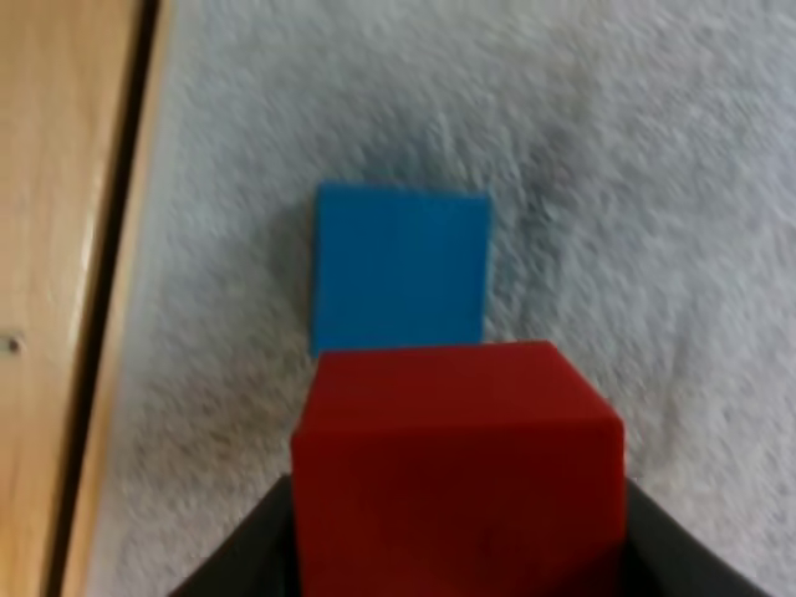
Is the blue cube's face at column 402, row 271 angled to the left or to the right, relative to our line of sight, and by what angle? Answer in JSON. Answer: {"direction": "right", "degrees": 8}
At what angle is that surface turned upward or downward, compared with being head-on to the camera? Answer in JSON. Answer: {"direction": "down", "degrees": 3}
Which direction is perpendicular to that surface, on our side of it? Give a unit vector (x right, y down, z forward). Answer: [0.13, 0.08, -0.99]
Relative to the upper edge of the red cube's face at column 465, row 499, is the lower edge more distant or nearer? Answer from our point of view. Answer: More distant
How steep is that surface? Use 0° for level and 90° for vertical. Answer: 9 deg
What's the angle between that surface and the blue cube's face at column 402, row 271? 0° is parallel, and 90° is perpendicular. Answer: 8 deg
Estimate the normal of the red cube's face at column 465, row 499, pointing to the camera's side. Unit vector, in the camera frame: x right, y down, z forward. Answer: [-0.01, 0.07, -1.00]
